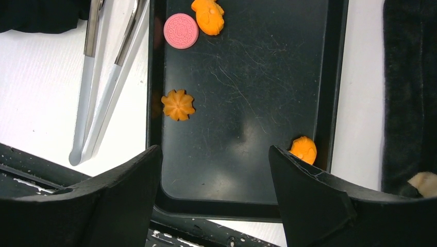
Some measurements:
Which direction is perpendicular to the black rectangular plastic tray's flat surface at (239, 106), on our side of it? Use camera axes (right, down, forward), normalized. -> [0.00, 0.09, -1.00]
